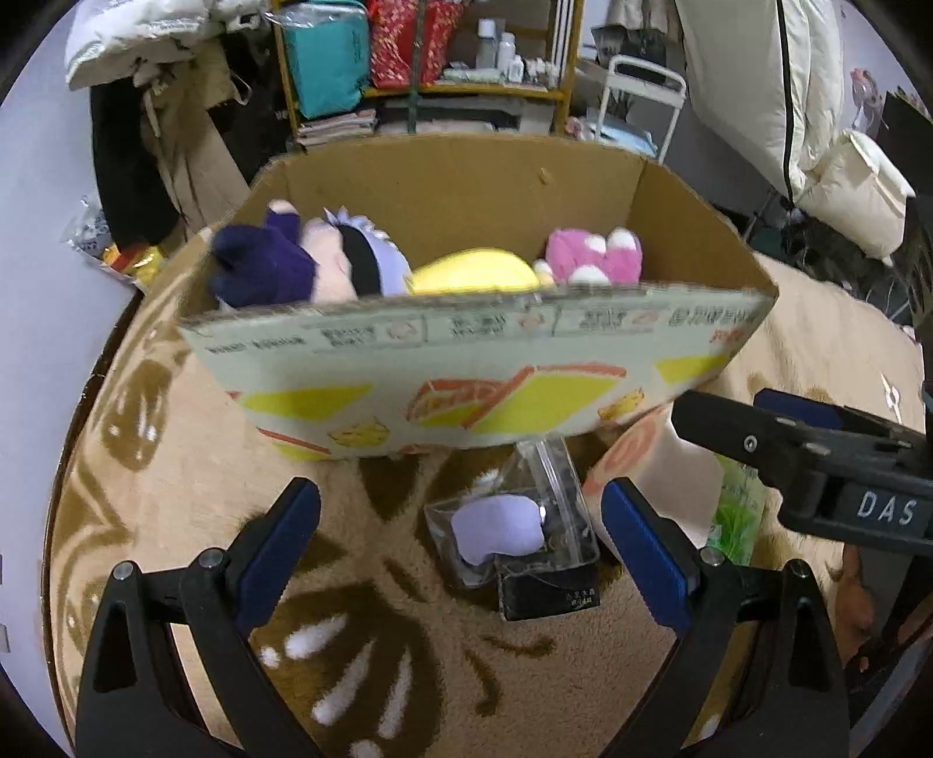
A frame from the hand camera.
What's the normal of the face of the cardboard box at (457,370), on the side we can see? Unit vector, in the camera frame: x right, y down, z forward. [0.14, 0.84, -0.53]
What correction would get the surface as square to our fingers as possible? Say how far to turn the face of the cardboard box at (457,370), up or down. turn it up by 42 deg
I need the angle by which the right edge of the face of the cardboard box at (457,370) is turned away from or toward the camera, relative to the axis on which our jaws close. away from the camera by 7 deg
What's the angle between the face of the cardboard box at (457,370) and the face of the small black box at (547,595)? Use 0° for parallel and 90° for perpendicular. 85 deg
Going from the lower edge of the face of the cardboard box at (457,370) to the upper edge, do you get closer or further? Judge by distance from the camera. closer
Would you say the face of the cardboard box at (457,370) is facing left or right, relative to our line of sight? right
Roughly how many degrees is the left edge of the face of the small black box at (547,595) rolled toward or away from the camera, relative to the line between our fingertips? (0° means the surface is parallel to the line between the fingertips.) away from the camera by 4 deg
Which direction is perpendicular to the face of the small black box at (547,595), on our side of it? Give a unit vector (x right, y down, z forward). [-0.04, -0.46, -0.89]
